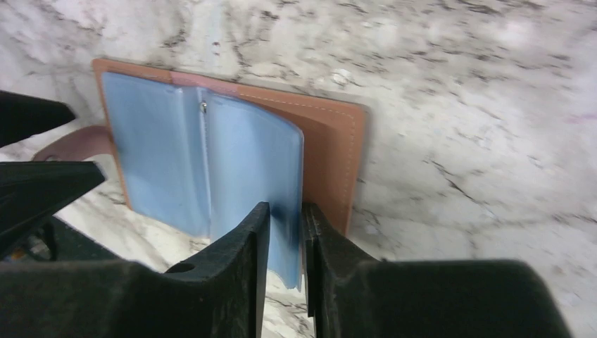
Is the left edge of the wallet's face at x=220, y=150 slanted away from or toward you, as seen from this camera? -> away from me
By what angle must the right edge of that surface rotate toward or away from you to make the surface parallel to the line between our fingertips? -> turn it away from me by 22 degrees
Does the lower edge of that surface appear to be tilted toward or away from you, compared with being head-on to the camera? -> away from me
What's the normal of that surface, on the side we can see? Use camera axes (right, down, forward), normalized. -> x=-0.36, y=0.40, z=-0.84
